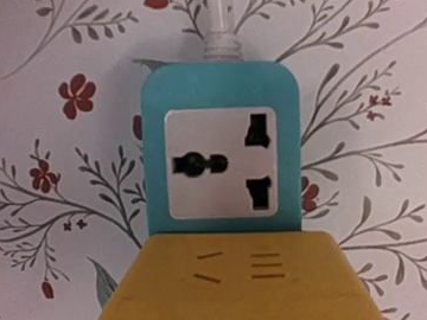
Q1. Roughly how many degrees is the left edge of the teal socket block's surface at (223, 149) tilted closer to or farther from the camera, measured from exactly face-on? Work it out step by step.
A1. Normal (right, down, forward): (-0.08, 0.11, -0.99)
Result: 3 degrees farther

